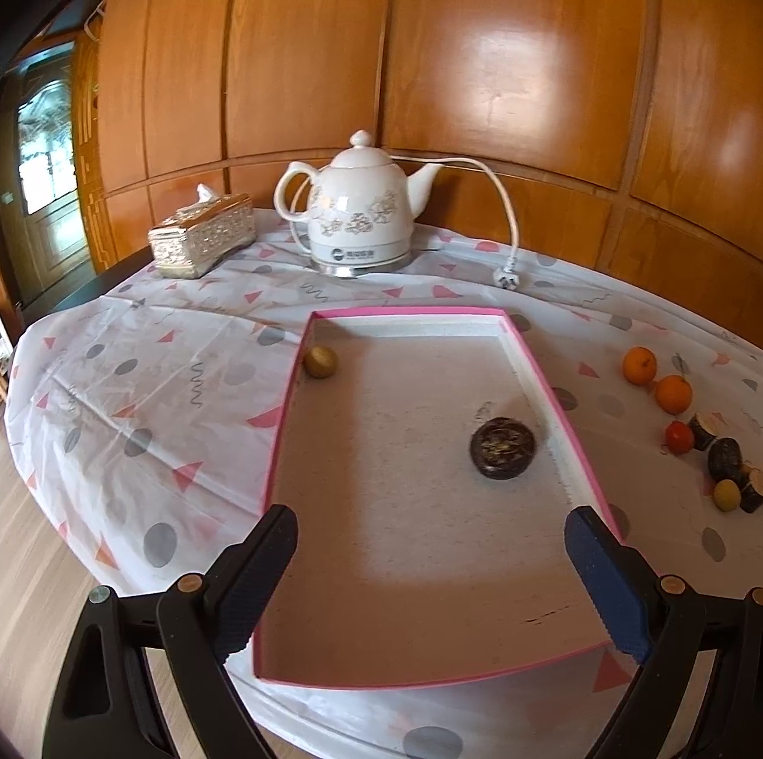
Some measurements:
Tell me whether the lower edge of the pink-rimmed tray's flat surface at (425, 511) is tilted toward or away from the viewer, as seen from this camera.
Toward.
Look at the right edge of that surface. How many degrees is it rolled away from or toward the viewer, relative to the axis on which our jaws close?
3 deg away.
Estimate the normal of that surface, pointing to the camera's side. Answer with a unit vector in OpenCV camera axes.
[-0.02, -0.77, -0.64]
